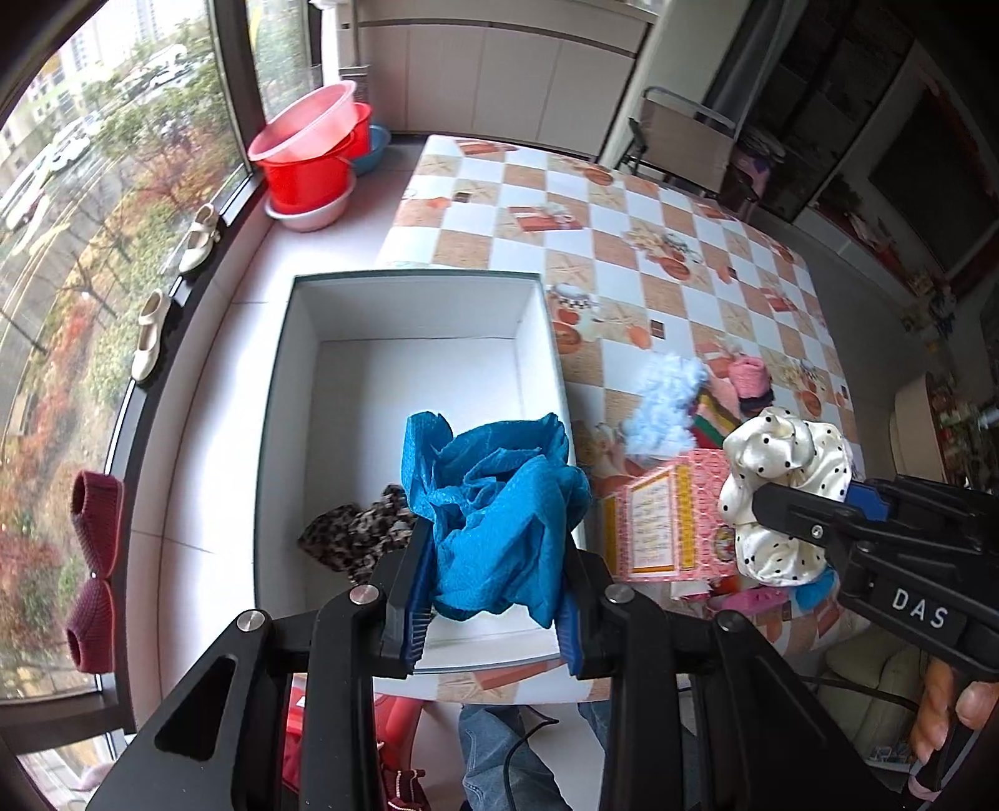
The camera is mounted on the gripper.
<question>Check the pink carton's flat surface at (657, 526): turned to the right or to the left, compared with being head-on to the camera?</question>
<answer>left</answer>
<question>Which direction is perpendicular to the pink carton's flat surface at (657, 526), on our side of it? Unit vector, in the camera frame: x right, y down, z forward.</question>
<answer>(-0.99, -0.09, -0.13)</answer>
